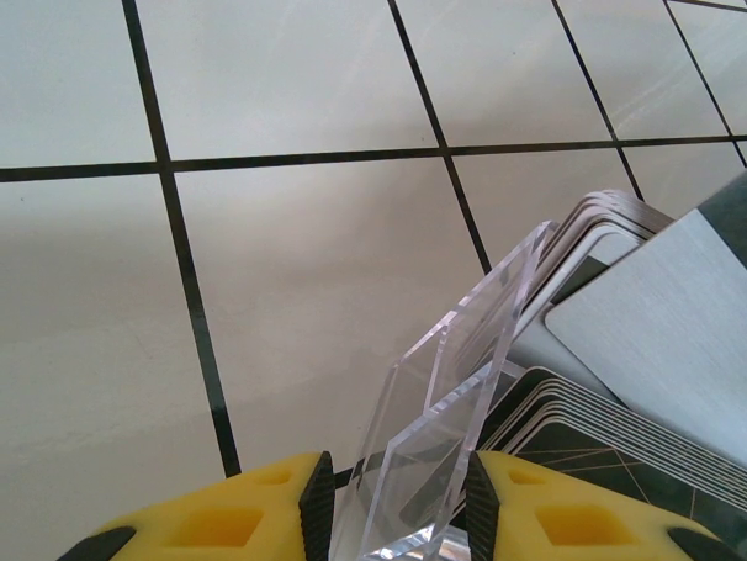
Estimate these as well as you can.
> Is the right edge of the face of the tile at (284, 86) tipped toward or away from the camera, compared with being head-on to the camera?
Away from the camera.
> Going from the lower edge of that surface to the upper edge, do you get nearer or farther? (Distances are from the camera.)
Farther.
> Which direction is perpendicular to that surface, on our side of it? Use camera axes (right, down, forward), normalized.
[0.35, -0.33, -0.87]
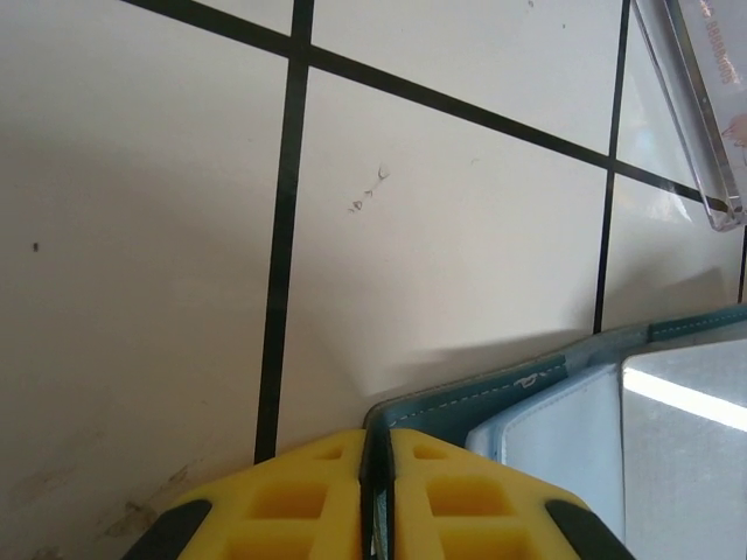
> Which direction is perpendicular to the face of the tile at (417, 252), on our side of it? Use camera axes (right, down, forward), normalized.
[0.53, 0.04, -0.85]
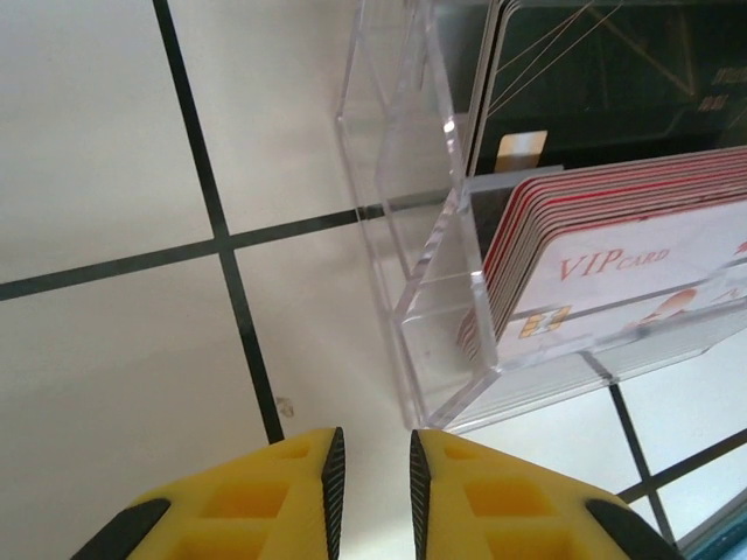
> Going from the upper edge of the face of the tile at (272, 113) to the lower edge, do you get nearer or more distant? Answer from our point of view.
Nearer.
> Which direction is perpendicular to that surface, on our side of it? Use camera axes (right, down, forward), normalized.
[0.26, -0.21, -0.94]
